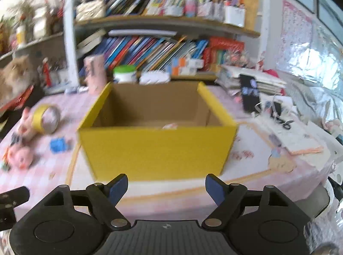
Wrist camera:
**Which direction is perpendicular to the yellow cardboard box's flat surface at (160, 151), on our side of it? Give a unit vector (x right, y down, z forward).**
x=0.12, y=0.56, z=-0.82

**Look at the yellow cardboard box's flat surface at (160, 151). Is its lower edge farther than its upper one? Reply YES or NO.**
YES

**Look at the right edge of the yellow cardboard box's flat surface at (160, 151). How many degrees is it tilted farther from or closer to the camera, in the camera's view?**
5° farther from the camera.

